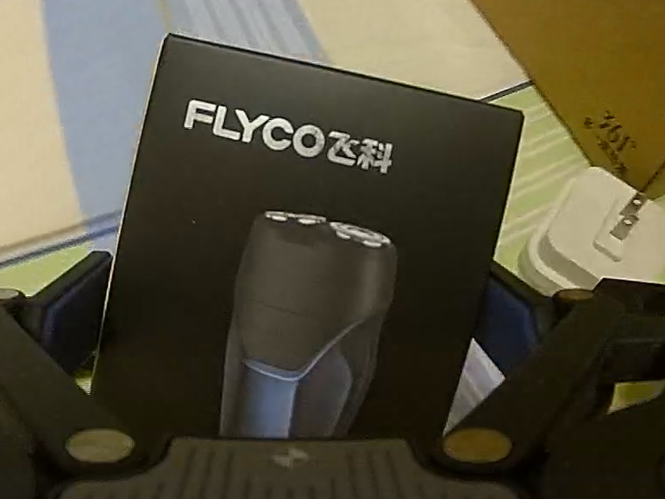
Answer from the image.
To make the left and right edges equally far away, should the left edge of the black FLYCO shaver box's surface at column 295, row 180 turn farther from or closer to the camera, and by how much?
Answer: 0 deg
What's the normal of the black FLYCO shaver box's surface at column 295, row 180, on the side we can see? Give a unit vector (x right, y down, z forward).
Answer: [0.06, 0.15, -0.99]
